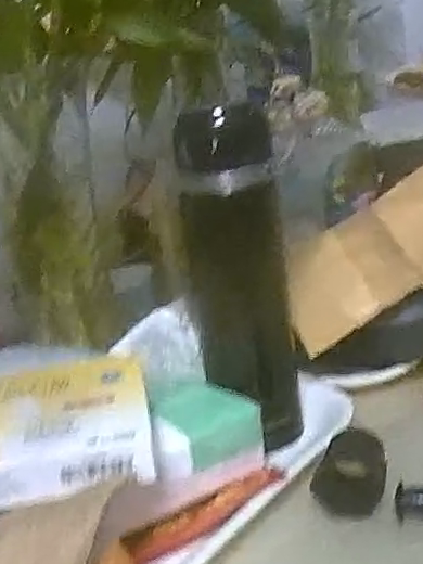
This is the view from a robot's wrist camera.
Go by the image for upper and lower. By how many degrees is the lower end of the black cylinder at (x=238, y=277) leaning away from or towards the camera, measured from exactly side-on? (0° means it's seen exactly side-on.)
17° away from the camera
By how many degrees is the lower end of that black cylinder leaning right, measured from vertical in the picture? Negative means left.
11
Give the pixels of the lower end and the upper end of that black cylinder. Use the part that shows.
(x=275, y=449) and (x=205, y=106)
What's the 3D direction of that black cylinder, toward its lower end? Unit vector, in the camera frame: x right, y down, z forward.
[0.21, 0.94, 0.28]
